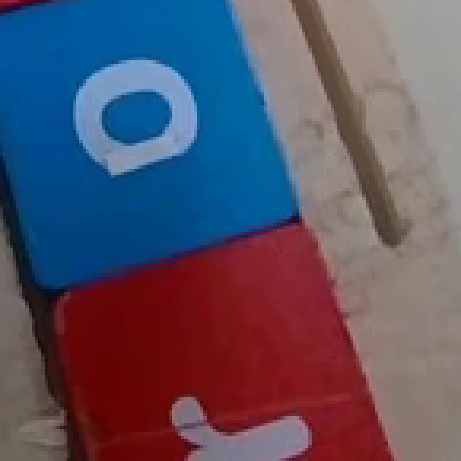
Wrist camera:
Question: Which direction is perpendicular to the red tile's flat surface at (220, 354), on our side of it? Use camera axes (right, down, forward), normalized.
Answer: (0.25, -0.19, -0.95)

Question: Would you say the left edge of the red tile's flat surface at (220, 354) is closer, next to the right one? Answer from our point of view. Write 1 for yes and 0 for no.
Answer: 1

